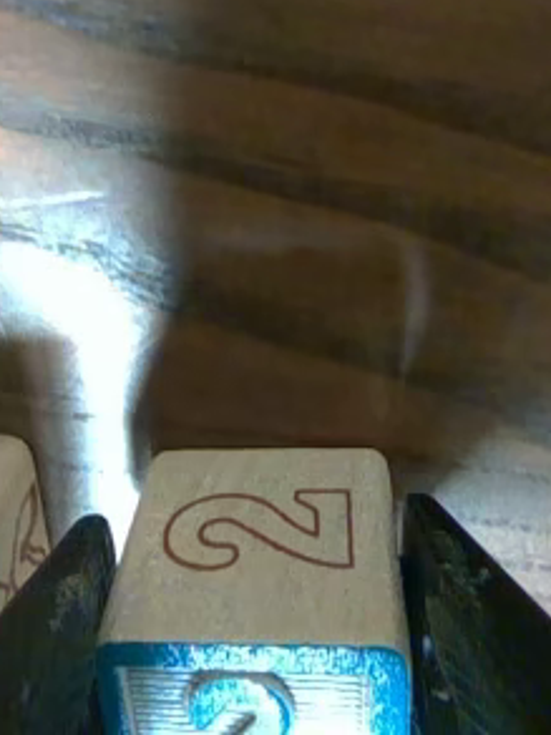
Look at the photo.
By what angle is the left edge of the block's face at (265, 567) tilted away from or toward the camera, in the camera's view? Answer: 3° away
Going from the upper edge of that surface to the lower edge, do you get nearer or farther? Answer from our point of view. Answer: Nearer
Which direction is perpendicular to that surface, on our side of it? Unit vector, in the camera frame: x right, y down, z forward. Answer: x=-0.03, y=-0.83, z=-0.56
